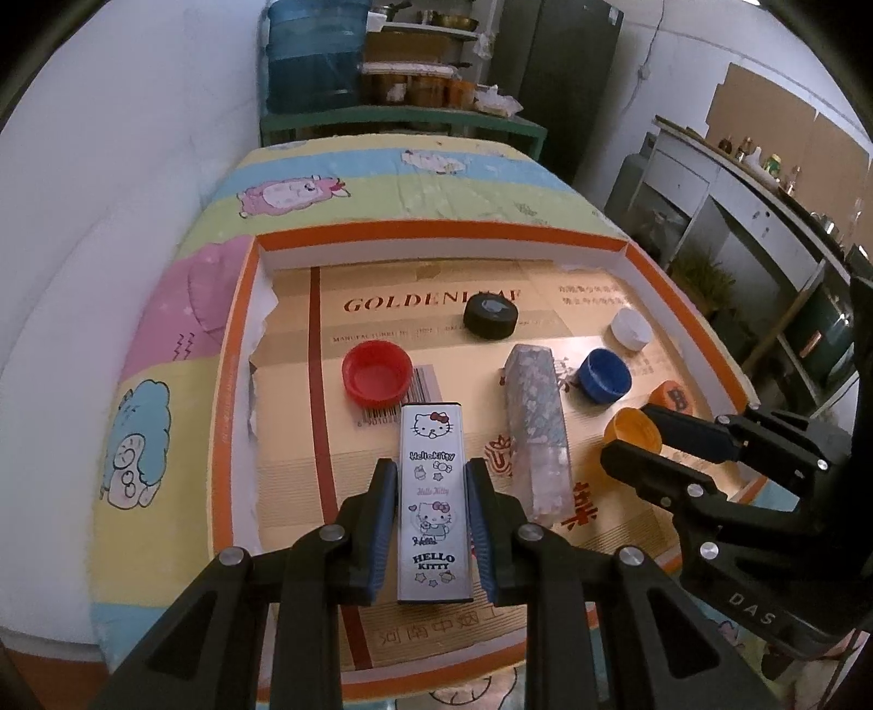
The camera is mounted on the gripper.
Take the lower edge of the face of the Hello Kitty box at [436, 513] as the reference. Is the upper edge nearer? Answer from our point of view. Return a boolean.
false
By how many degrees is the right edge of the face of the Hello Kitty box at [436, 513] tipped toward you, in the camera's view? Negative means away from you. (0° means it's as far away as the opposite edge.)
-7
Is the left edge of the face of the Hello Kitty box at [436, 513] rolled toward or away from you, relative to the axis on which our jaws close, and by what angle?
toward me by 5°
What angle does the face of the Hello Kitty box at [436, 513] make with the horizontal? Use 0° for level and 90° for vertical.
4°
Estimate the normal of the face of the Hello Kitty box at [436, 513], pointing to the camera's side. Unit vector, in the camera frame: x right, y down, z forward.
x=0.11, y=-0.60, z=-0.79
